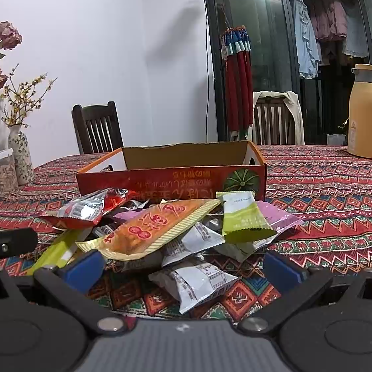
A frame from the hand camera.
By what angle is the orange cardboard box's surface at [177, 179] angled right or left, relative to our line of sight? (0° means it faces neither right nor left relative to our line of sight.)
10 degrees left
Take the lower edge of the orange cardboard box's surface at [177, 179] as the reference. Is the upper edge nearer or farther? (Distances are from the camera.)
nearer
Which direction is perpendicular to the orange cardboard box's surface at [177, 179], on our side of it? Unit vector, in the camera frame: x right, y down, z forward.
[-0.12, 0.37, -0.92]
